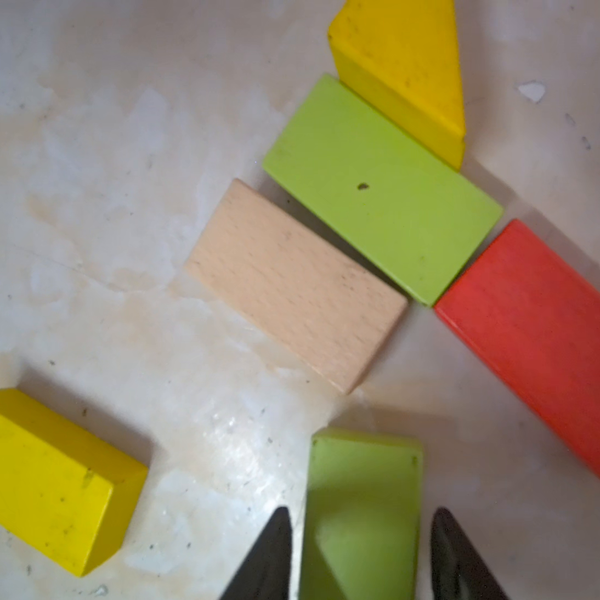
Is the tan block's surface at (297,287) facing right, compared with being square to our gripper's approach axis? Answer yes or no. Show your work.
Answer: Normal (right, down, forward): x=-0.31, y=-0.10, z=-0.95
Fingers: x=0.13, y=-0.39, z=0.91
Result: no
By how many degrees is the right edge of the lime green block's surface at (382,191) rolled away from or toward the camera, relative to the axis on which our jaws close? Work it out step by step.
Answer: Normal (right, down, forward): x=-0.32, y=-0.09, z=-0.94
Line between the fingertips: x=0.99, y=0.00, z=-0.14
Result: 10° toward the camera
